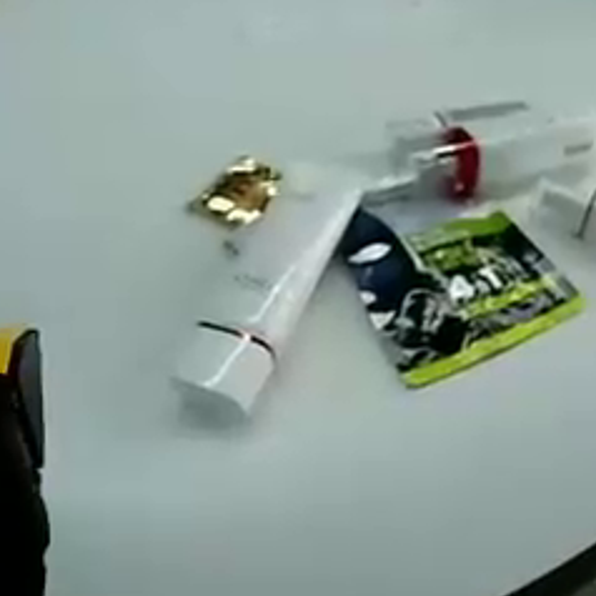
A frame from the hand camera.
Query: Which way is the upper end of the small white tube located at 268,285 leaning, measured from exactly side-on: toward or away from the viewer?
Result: Away.
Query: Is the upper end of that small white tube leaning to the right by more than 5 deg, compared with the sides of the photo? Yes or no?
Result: Yes.
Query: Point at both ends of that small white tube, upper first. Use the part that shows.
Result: 337,163 and 199,405
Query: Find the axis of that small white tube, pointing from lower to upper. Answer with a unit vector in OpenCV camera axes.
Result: [0.36, -0.72, 0.60]
